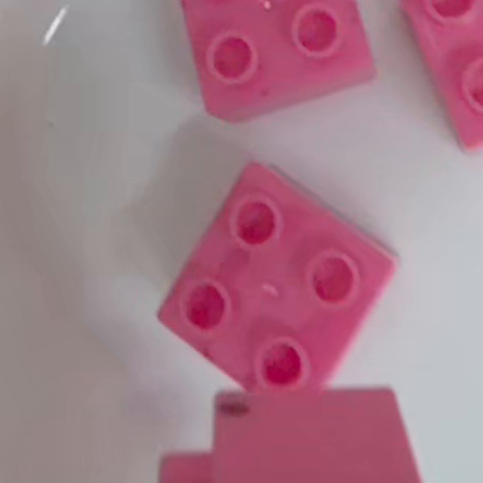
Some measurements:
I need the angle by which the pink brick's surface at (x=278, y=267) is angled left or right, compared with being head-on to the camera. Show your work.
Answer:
Normal (right, down, forward): [-0.19, 0.05, -0.98]
Result: 9° left
